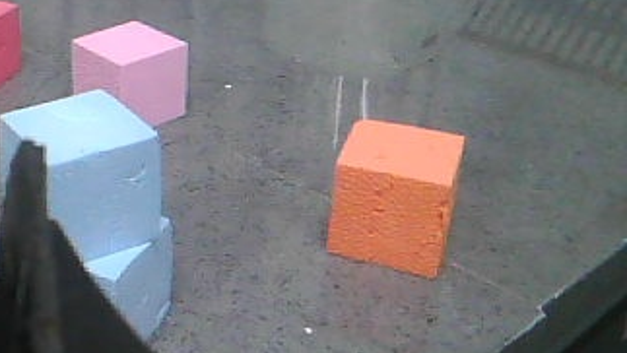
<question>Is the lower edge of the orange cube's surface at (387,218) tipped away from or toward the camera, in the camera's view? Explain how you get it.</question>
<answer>Normal (right, down, forward): x=-0.25, y=0.47, z=-0.85
Result: away</answer>
